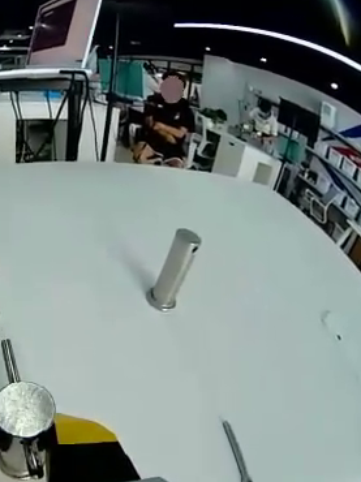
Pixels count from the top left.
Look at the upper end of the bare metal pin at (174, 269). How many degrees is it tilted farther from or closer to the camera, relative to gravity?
0°.
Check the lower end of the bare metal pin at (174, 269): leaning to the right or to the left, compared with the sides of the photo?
Left.
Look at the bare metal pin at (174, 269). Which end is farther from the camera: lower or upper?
Lower.
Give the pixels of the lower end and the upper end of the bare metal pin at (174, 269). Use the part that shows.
(156, 308) and (190, 230)
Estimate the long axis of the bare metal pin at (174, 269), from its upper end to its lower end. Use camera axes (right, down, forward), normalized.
x=-0.36, y=0.83, z=0.43
